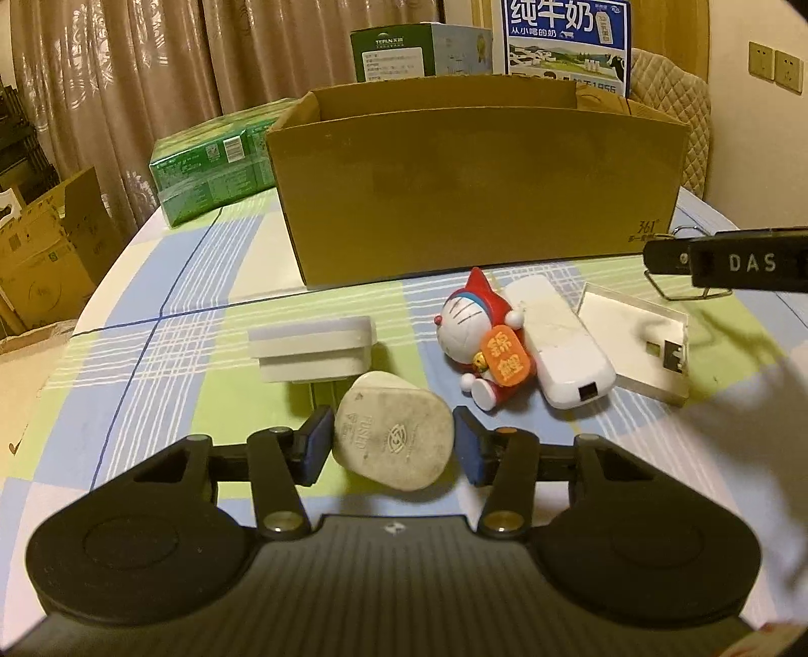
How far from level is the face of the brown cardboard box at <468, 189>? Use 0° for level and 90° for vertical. 88 deg.
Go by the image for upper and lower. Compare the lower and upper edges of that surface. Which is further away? The lower edge.
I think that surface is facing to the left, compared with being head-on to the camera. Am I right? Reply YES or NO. NO
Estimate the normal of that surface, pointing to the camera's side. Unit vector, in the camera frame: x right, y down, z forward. [0.09, 0.70, -0.71]
